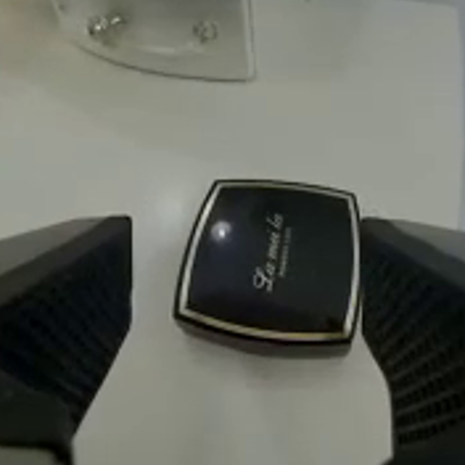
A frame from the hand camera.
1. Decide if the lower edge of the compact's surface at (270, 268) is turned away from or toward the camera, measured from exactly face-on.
toward the camera
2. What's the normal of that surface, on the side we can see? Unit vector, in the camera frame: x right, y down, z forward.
[-0.10, -0.42, -0.90]
